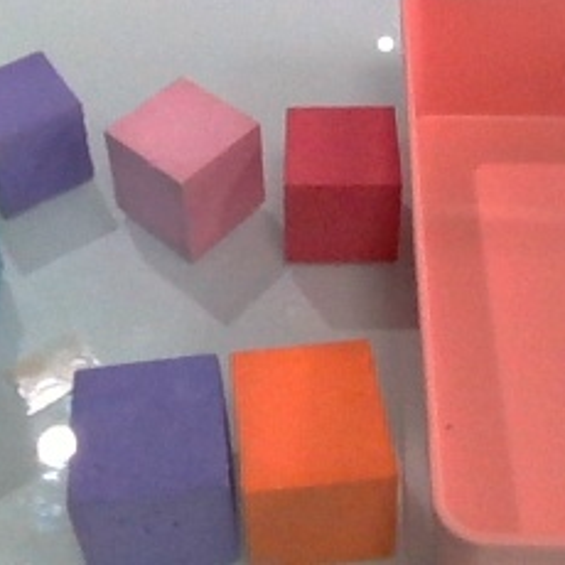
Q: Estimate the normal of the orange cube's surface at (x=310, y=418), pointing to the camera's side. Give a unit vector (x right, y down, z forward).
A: (-0.03, -0.60, -0.80)
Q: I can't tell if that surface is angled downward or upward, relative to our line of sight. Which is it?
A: Upward.
